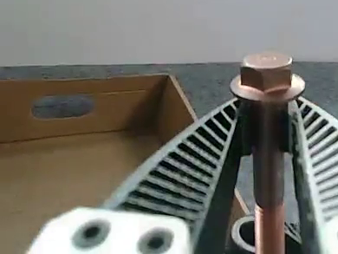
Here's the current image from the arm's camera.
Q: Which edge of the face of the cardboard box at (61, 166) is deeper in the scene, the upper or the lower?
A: the upper edge
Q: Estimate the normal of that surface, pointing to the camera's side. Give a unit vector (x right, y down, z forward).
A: [0.19, -0.73, -0.66]
